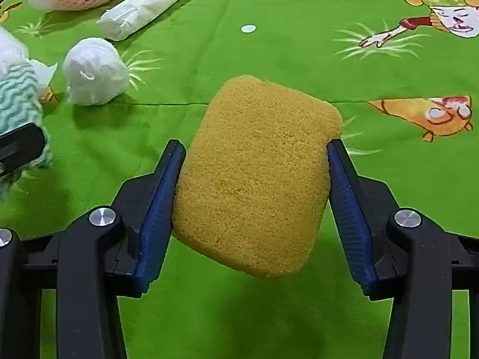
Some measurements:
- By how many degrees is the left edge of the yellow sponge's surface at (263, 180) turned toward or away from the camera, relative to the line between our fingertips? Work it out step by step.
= Normal (right, down, forward): [0.04, -0.36, -0.93]
Line between the fingertips: [1.00, 0.01, -0.04]
Result: 4° toward.
